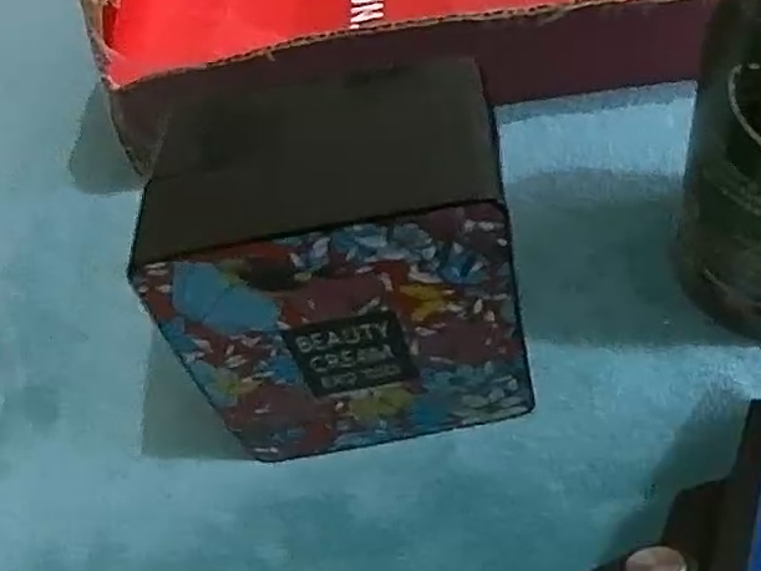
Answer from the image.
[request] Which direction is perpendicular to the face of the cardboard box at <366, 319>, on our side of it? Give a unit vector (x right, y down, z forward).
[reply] (0.04, 0.76, -0.65)
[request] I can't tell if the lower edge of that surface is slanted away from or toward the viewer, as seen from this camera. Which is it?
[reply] away
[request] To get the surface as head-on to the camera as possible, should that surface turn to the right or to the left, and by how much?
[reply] turn it 4° left
